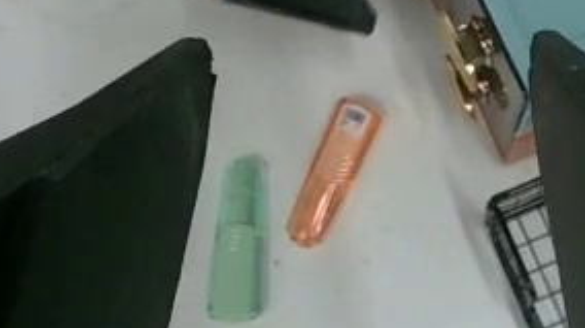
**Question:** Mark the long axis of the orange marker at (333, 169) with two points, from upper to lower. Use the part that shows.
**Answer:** (364, 96) and (301, 245)

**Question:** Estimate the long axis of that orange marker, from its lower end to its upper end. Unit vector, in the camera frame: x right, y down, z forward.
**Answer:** x=0.41, y=-0.91, z=0.07

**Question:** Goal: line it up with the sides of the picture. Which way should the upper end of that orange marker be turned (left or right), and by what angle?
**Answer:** turn it left by 23 degrees

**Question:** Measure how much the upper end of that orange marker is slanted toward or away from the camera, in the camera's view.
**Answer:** away by 5 degrees

